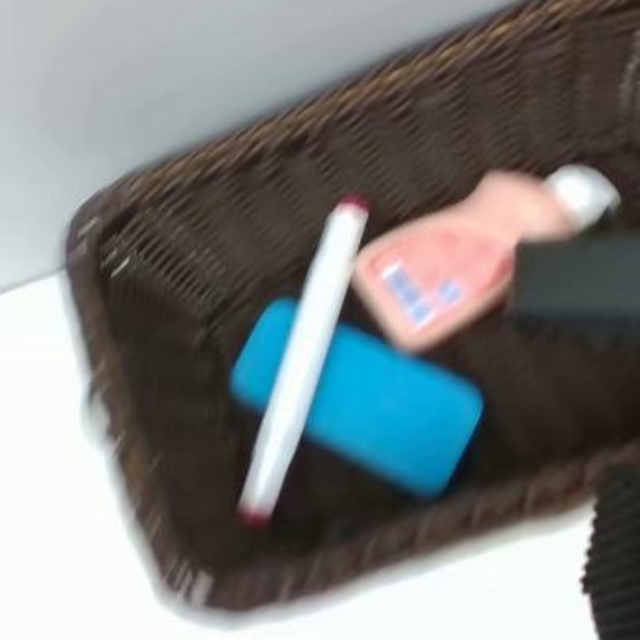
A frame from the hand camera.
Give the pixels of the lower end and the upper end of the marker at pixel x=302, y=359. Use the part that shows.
x=251, y=521 and x=352, y=202
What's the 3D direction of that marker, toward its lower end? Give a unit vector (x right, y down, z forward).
[-0.30, 0.95, 0.01]
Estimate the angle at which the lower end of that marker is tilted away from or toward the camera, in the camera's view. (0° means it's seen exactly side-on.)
3° away
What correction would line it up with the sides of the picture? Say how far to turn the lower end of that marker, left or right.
turn it 17° right
